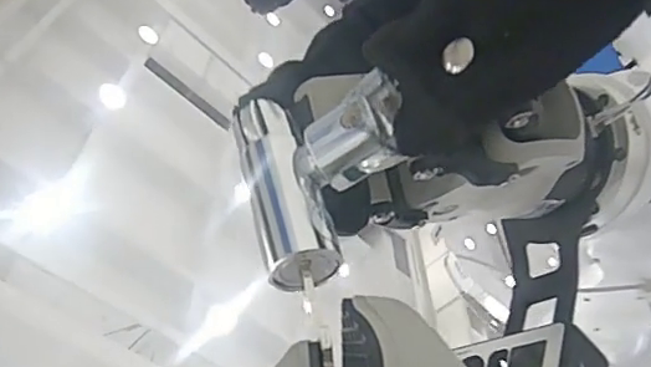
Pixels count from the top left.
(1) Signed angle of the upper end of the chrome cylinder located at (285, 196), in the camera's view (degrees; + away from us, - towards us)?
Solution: 41
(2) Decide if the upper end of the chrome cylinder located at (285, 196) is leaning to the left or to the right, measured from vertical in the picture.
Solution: left
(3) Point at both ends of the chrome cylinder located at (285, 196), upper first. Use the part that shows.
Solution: (258, 99) and (310, 287)
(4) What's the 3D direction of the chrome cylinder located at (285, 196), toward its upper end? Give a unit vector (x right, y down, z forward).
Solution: x=-0.24, y=-0.72, z=0.64
